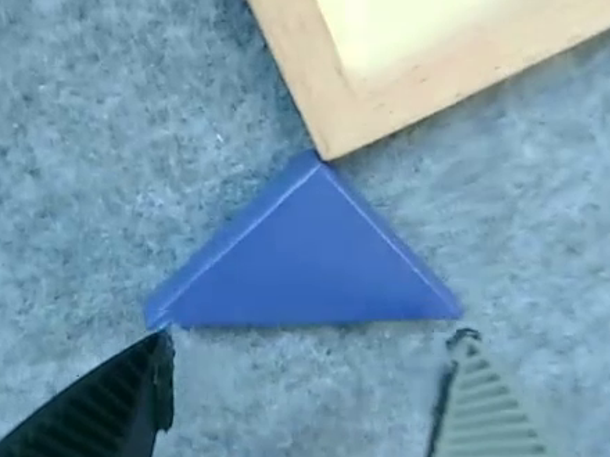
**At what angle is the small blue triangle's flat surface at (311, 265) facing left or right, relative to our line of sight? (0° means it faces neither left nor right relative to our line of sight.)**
right by 9°

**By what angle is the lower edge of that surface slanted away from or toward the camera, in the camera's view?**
away from the camera by 30°

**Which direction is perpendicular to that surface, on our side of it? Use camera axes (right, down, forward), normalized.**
(0.13, 0.44, -0.89)

